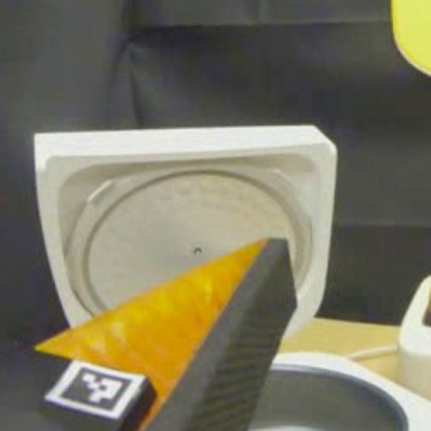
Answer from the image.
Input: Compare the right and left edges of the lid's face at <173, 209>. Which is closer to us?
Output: the left edge
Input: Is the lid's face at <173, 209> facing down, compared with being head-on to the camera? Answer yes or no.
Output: yes
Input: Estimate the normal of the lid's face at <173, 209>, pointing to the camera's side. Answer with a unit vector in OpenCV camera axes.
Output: [0.34, 0.52, -0.78]
